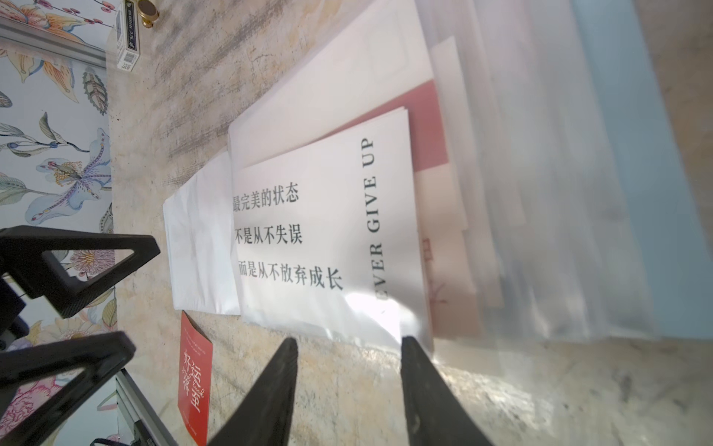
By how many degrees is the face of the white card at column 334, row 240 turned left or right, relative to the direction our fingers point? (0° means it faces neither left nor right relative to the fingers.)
40° left.
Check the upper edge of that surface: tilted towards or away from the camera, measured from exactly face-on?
Towards.
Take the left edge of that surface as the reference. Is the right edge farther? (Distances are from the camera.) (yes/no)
No.
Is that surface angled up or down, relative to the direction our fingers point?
Up.
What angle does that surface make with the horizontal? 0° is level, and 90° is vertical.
3°.
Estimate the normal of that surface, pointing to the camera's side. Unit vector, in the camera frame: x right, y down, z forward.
(-0.59, 0.10, -0.80)
